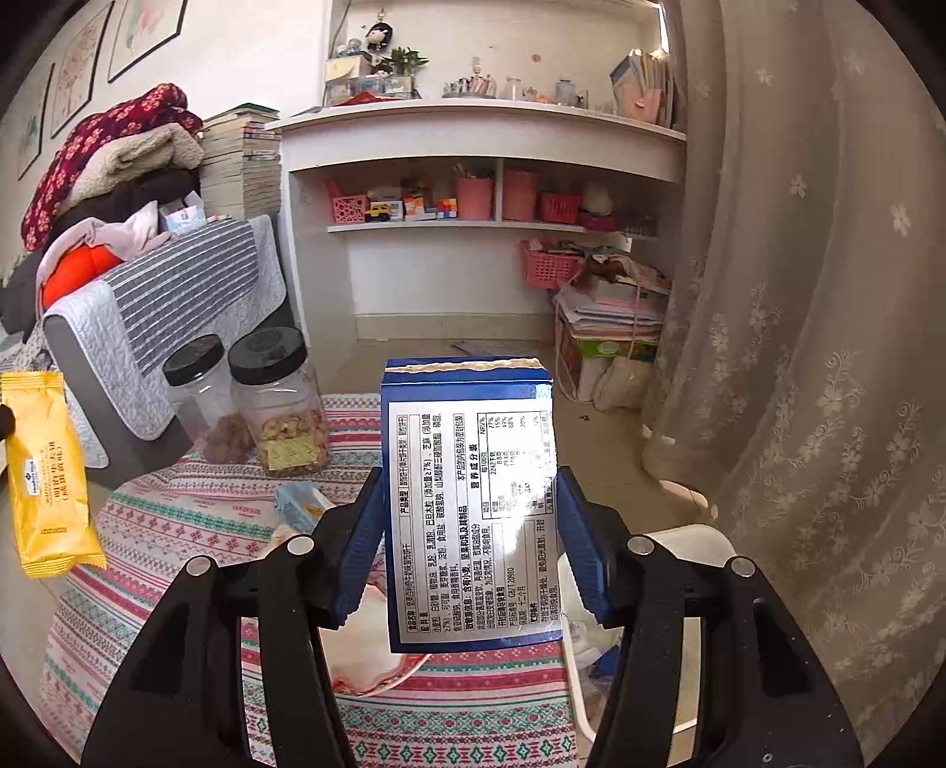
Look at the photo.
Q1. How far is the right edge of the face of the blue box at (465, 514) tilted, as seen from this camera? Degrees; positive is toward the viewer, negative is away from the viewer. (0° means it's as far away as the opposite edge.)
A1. -4

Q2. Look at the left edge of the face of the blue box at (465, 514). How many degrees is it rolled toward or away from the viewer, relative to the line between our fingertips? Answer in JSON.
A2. {"direction": "toward", "degrees": 5}

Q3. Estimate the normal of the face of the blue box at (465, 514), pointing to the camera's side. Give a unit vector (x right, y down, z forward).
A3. x=0.10, y=-0.28, z=-0.95

